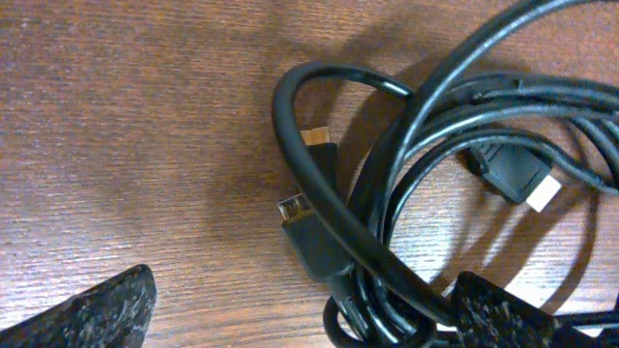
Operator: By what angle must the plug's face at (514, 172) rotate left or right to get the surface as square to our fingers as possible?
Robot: Turn it left by 8 deg
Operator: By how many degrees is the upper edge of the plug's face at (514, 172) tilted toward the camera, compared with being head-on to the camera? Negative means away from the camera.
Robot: 9
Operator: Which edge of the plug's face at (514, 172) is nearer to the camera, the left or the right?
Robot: Left
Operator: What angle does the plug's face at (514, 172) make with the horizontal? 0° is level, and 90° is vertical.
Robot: 3 deg
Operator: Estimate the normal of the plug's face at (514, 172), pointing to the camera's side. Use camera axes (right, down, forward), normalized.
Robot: [0.13, 0.12, -0.98]
